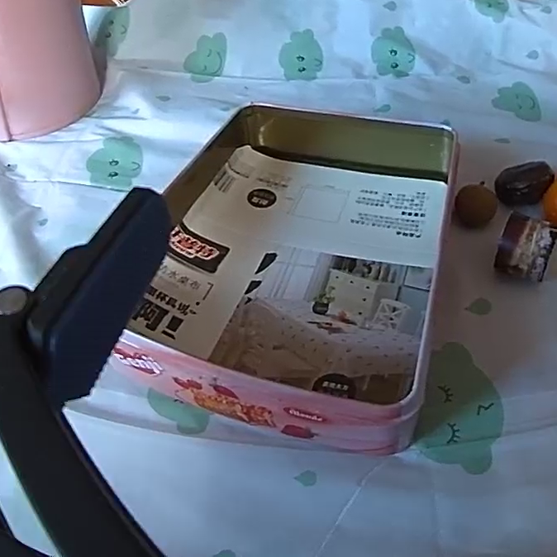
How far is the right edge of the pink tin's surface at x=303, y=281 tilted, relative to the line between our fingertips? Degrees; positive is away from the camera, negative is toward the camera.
2

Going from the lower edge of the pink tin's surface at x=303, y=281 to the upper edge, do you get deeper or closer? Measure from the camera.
Deeper.

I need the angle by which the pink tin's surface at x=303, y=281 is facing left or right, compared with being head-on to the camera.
4° left.

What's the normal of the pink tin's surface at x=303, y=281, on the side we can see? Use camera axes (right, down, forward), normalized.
[-0.08, -0.65, -0.76]

